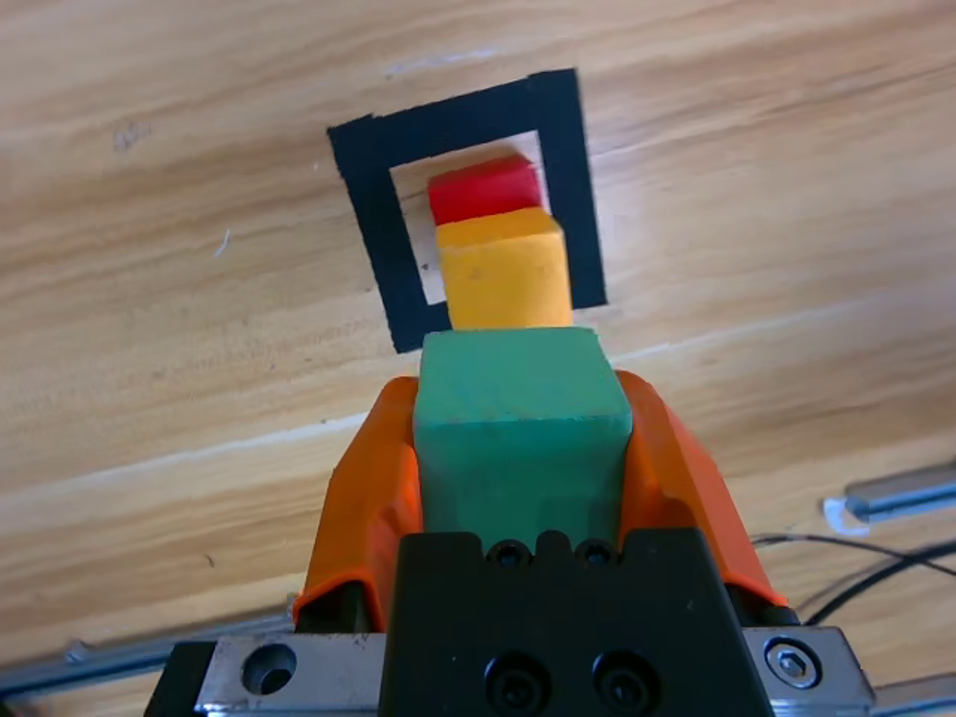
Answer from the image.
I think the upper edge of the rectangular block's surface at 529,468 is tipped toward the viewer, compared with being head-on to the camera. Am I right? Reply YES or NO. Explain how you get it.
Normal (right, down, forward): [0.03, 0.41, -0.91]
Result: YES
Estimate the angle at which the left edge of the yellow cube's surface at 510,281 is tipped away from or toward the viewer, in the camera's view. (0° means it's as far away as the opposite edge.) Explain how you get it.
Normal (right, down, forward): [0.08, 0.44, -0.90]
Result: toward by 8 degrees
